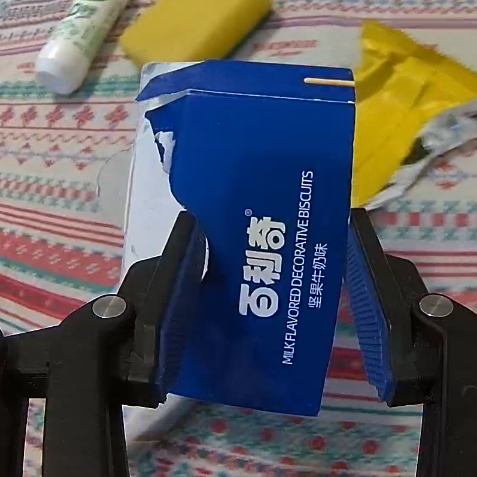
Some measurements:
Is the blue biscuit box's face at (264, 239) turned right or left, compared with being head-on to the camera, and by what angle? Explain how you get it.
Normal (right, down, forward): x=-0.19, y=0.13, z=-0.97
Result: left by 7 degrees

